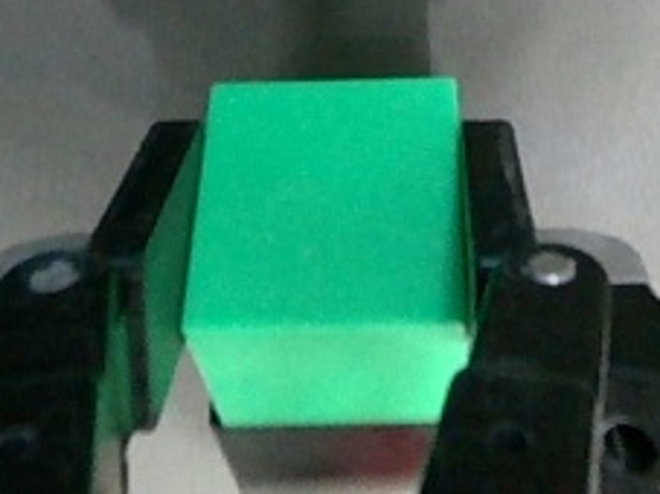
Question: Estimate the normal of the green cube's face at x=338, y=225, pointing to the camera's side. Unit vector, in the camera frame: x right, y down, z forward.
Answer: x=-0.06, y=-0.42, z=-0.90

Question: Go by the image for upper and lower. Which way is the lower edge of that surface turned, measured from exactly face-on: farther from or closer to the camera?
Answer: Closer

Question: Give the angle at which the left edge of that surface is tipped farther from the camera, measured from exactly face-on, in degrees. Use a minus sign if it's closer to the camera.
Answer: 4

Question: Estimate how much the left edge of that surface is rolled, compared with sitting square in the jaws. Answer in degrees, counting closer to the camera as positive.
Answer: 0

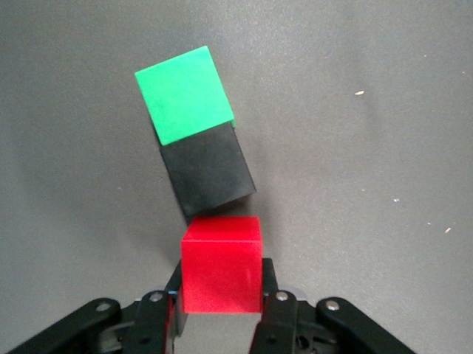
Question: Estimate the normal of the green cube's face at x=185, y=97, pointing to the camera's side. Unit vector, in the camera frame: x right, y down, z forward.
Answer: x=0.03, y=0.03, z=-1.00

